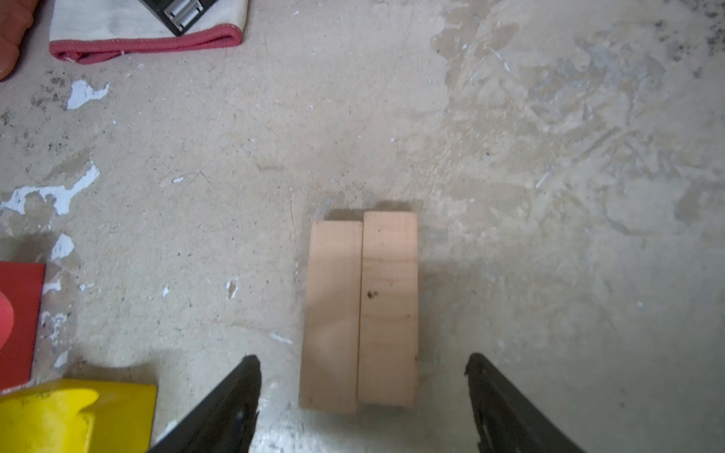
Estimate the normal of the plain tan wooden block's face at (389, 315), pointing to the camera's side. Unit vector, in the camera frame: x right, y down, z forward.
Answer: x=-0.10, y=-0.20, z=-0.98
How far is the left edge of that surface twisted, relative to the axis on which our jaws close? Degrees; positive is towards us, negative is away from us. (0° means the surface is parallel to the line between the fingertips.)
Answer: -7
